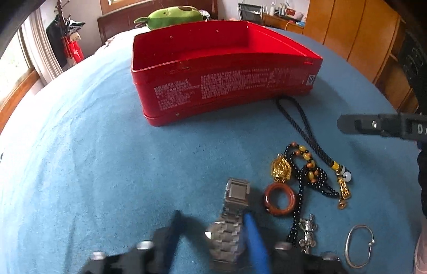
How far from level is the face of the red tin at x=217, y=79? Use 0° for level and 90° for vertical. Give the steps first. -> Normal (right, down, forward): [0.37, 0.68, -0.63]
Up: [0.01, -0.65, -0.76]
Result: 88°
